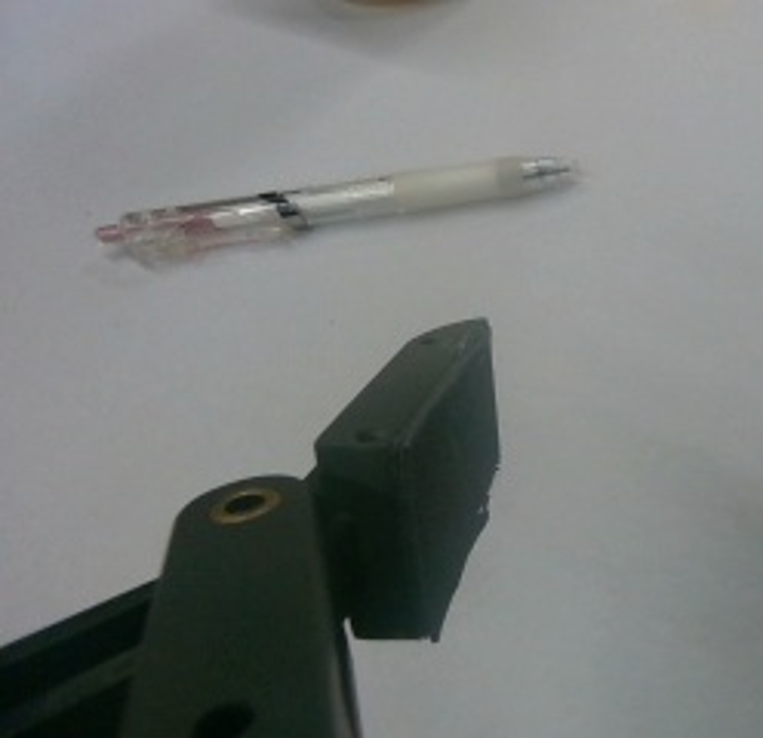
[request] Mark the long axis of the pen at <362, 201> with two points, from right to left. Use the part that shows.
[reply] <573, 167> and <100, 244>
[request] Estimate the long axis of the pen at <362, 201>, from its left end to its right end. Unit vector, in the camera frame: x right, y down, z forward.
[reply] [0.90, -0.15, -0.41]
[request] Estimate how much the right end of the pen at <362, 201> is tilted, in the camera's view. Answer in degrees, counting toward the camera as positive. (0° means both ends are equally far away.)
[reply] 25
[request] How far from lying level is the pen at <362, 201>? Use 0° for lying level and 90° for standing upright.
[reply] 0°
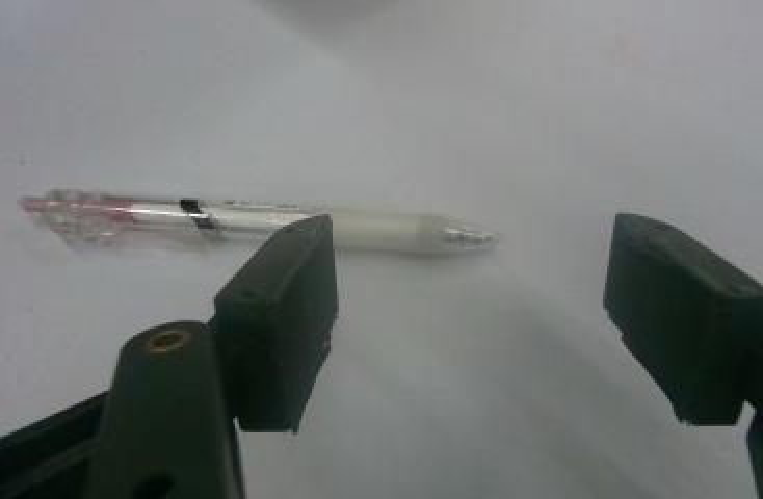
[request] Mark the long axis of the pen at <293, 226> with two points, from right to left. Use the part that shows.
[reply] <496, 236> and <19, 212>
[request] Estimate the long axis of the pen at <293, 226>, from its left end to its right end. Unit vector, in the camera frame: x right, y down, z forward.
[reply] [0.98, 0.05, -0.19]
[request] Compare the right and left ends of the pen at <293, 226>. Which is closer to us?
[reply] Right
